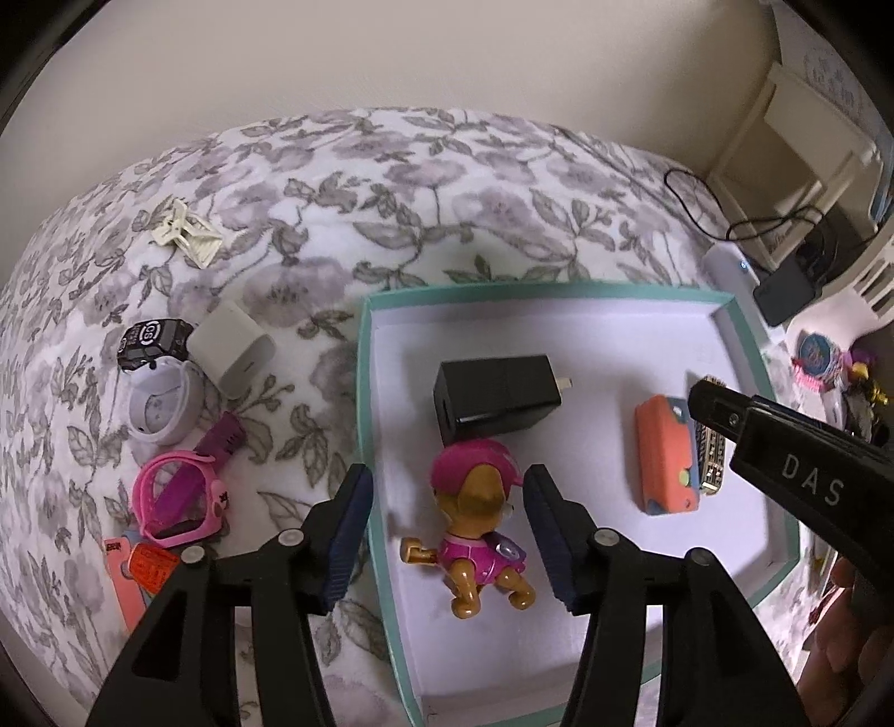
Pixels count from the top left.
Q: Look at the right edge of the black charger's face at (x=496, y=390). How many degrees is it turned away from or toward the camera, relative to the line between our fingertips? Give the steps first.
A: Normal (right, down, forward): x=0.17, y=-0.43, z=-0.88
Line between the fingertips: x=1.00, y=0.01, z=0.02
Result: Away by 9 deg
